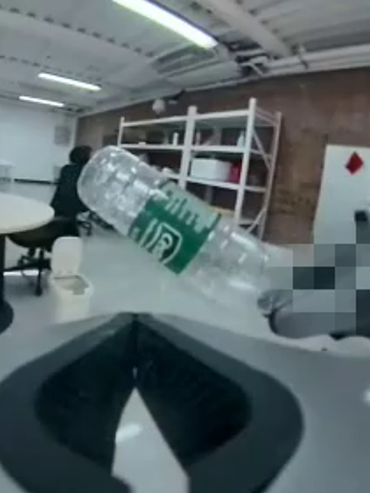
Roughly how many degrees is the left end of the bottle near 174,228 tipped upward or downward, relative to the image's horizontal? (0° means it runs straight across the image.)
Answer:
35° up
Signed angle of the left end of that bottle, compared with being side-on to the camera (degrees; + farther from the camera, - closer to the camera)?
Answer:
0
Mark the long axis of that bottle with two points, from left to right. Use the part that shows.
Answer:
86,166 and 269,294
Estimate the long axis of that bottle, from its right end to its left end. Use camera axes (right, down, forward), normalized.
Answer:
(-0.81, -0.58, -0.07)
